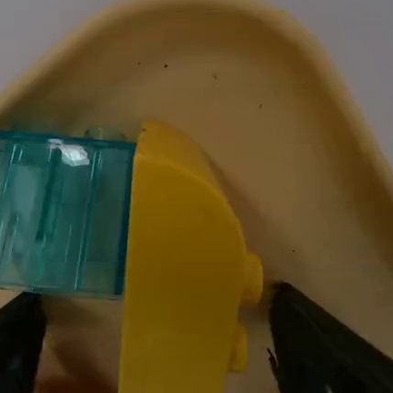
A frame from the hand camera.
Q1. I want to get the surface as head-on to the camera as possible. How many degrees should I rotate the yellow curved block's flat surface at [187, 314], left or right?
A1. Turn it 7 degrees left.

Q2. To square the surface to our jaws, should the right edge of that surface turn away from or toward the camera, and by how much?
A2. Turn it 1 degree toward the camera.

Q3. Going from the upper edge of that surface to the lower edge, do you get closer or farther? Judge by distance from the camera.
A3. Farther.

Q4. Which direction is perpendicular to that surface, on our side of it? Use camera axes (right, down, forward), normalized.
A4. (0.13, 0.30, -0.95)

